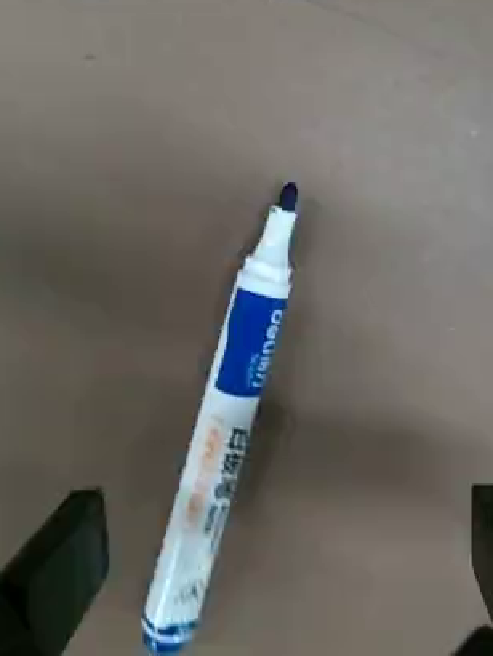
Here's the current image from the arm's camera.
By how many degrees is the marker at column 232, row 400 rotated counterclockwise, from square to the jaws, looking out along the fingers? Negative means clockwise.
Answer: -16
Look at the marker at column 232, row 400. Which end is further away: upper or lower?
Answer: lower
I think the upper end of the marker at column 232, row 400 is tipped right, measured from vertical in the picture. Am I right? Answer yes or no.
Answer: yes
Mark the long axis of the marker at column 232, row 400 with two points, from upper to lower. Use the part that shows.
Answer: column 291, row 183 and column 162, row 655
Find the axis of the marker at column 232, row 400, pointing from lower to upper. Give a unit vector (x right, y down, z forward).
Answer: (0.25, -0.94, -0.21)
